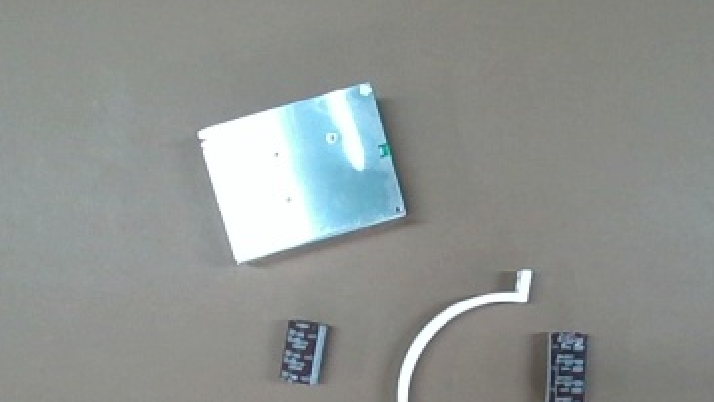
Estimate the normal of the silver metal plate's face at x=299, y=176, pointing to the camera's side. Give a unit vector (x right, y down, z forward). (-0.01, -0.09, -1.00)
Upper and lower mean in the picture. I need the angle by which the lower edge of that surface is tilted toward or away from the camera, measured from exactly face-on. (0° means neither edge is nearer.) toward by 7 degrees
